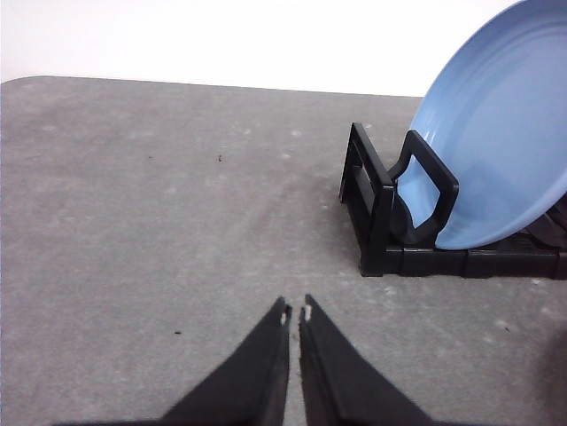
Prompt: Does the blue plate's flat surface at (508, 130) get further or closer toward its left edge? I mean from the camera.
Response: Further

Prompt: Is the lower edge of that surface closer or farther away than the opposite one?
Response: Closer

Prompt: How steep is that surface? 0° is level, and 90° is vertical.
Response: 72°

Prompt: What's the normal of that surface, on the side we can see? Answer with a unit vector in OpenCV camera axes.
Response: (-0.93, -0.30, -0.21)

